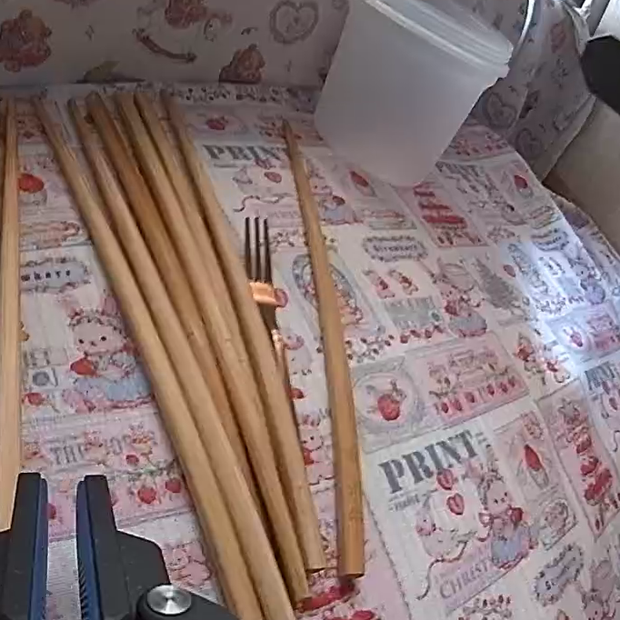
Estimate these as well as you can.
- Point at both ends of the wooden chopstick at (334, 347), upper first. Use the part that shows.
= (286, 121) and (351, 576)
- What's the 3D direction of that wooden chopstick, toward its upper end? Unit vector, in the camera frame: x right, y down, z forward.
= (-0.10, -0.75, 0.66)
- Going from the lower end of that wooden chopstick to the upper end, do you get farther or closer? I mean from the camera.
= farther
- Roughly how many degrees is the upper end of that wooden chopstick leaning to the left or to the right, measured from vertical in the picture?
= to the left by 8°
